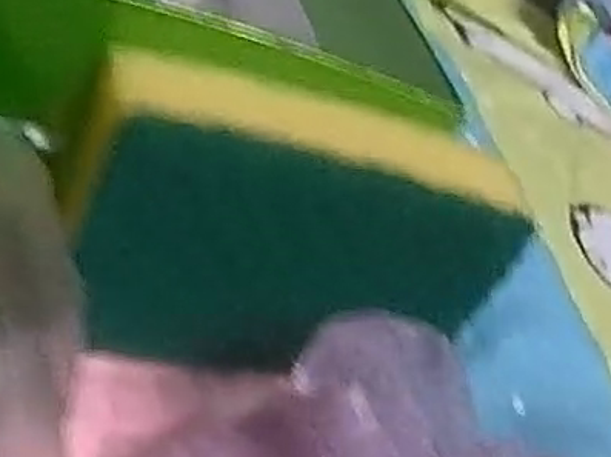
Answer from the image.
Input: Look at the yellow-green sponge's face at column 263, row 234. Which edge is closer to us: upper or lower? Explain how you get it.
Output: Normal (right, down, forward): (0.19, 0.62, -0.76)
Result: Upper
